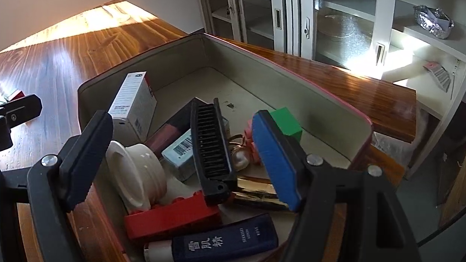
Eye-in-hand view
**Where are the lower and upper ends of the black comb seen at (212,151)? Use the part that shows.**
(222,203) and (201,98)

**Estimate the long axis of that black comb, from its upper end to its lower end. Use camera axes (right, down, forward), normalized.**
(0.22, 0.67, -0.70)

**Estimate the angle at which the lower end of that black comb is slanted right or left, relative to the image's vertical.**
right by 11 degrees

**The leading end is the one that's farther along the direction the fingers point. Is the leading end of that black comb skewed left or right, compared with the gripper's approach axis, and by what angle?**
left by 2 degrees

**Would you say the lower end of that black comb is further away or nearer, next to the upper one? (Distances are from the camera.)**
nearer

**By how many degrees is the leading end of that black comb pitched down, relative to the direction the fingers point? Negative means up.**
-9

